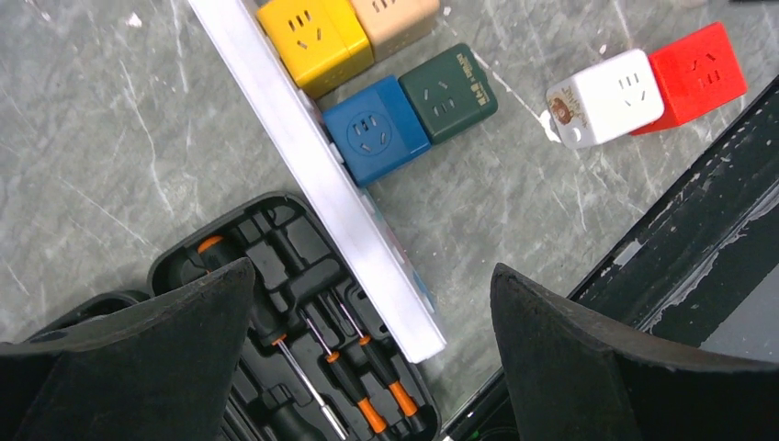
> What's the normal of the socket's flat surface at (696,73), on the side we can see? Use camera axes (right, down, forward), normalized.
(0.03, 0.06, -1.00)
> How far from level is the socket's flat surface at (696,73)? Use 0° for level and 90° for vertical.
2 degrees
